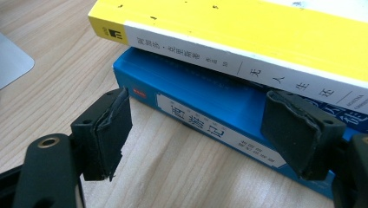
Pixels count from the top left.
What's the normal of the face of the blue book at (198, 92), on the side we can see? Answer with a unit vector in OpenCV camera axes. [-0.01, -0.46, -0.89]
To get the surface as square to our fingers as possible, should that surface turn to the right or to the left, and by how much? turn it 1 degree right
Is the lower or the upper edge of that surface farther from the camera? upper
